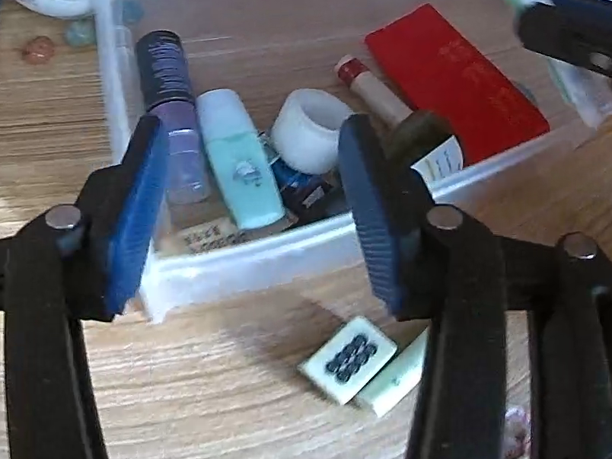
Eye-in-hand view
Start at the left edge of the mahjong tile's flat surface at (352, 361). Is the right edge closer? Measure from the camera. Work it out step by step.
Normal (right, down, forward): x=0.23, y=-0.37, z=-0.90
Result: No
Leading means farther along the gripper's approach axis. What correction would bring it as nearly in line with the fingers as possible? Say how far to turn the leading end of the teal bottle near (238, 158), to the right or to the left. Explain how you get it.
Ends: upper (213, 89); lower (264, 228)
Axis, lower to upper (right, down, forward): x=-0.37, y=-0.90, z=0.24
Fingers: x=-0.10, y=-0.67, z=0.74
Result: Turn it to the right by 21 degrees
